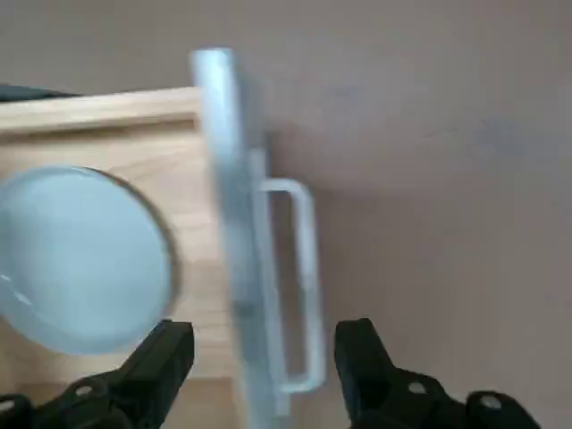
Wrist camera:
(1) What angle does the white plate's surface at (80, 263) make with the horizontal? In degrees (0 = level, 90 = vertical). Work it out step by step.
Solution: Normal (right, down, forward): [-0.02, 0.23, -0.97]
Up: [-0.06, 0.24, -0.97]
Result: 2 deg
